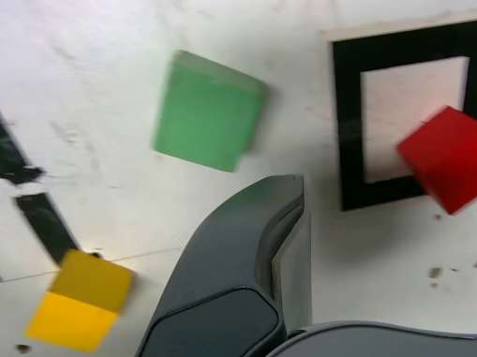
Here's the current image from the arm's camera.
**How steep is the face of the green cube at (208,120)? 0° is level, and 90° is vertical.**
1°

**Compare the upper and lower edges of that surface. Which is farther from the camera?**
lower

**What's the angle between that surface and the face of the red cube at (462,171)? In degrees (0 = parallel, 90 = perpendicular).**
4°

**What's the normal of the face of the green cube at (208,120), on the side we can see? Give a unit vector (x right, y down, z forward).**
x=0.04, y=0.40, z=-0.91

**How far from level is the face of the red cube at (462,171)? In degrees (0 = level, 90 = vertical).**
4°

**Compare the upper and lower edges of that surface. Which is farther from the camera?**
lower

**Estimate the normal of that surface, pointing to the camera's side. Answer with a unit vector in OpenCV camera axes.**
x=-0.01, y=0.37, z=-0.93

